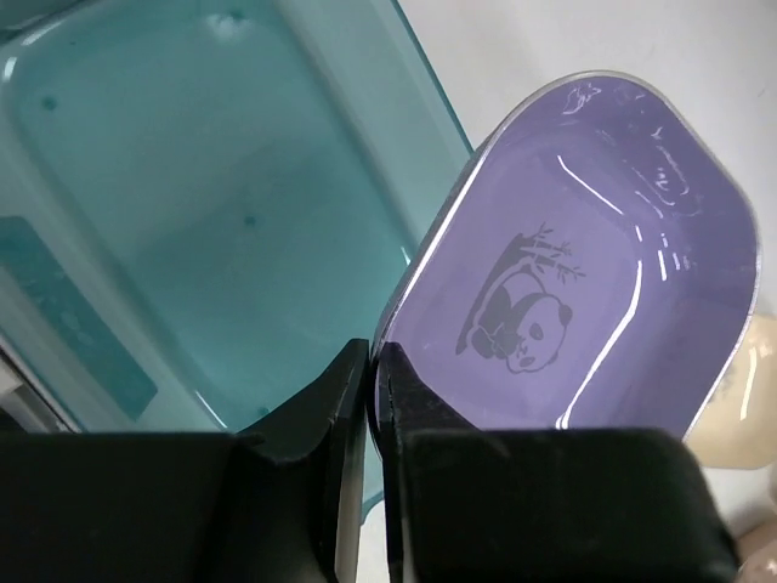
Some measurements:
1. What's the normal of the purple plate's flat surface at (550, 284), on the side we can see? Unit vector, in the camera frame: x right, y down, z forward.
(0.28, 0.15, -0.95)
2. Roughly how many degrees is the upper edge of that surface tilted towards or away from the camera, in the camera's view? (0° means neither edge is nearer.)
10 degrees towards the camera.
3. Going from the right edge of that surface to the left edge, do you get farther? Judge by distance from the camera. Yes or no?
No.
